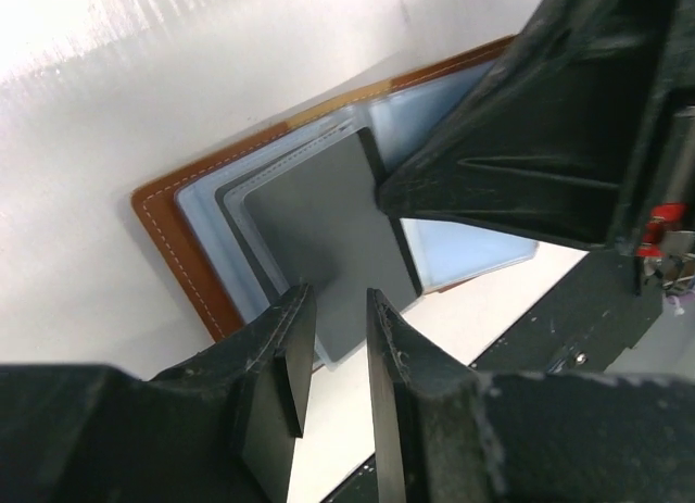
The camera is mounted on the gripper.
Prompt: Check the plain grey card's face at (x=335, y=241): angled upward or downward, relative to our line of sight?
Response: downward

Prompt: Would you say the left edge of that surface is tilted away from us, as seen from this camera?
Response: no

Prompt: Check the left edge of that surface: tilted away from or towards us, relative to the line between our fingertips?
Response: towards us

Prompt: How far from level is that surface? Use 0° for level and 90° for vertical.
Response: 4 degrees

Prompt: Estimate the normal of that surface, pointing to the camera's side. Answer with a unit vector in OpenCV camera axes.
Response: (0.51, 0.33, -0.79)

